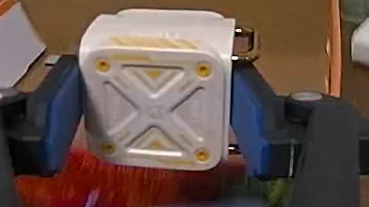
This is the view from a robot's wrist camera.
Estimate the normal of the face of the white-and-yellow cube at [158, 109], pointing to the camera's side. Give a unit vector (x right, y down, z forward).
(-0.14, 0.55, -0.82)
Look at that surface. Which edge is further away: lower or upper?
lower
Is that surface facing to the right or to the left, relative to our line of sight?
left
